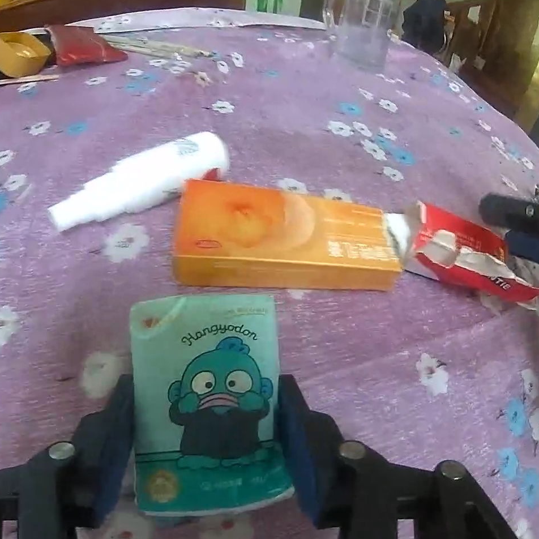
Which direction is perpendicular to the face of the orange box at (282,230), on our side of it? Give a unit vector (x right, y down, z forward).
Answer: [0.18, -0.57, -0.80]
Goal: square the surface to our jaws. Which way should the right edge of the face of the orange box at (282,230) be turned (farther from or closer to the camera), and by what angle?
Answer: turn it 1 degree closer to the camera
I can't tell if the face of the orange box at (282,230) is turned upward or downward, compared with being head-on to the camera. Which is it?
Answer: upward
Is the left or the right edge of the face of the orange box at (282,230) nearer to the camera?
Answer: the left edge
